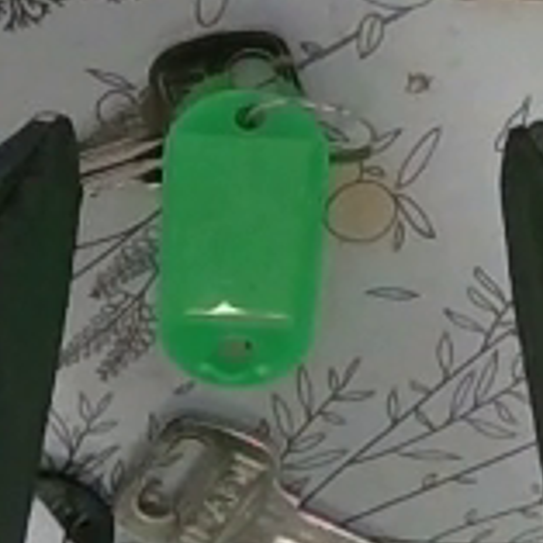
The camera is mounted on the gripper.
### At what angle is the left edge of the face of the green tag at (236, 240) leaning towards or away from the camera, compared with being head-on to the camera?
away from the camera by 2°

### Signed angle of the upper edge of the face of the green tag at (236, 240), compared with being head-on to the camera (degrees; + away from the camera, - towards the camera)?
-23

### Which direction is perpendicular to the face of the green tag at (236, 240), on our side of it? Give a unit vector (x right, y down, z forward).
[-0.01, 0.41, -0.91]

